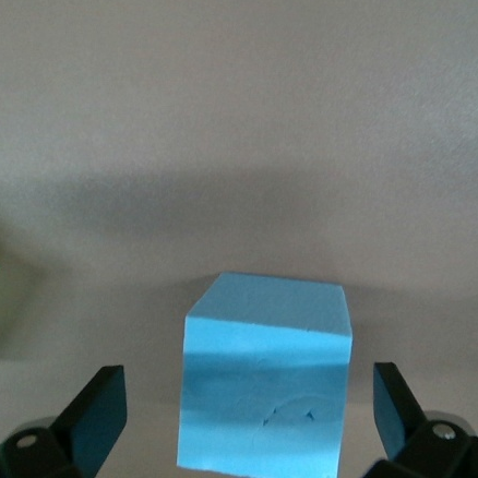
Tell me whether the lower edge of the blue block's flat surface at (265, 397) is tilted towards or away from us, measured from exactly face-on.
Away.
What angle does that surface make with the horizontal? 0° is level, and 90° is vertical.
4 degrees.
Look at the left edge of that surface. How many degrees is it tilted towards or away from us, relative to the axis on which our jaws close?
Away by 6 degrees.
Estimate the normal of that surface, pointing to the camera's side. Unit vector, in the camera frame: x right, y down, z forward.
x=-0.18, y=0.11, z=-0.98
